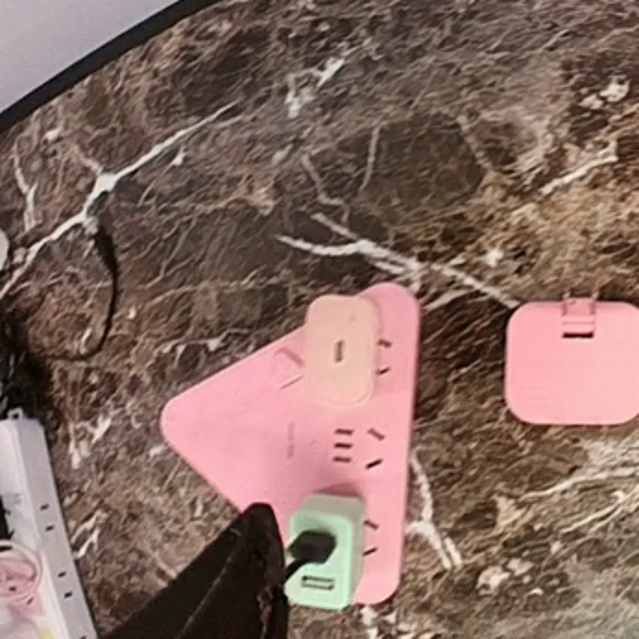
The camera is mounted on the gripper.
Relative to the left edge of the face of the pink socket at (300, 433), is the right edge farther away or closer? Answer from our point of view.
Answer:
closer
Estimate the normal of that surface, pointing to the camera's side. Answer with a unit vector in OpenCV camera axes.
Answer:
[-0.15, -0.07, -0.99]
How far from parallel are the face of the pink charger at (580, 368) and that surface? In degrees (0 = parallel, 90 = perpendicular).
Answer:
11°
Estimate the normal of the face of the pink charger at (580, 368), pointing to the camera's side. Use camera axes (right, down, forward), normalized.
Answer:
[-0.34, -0.08, -0.94]
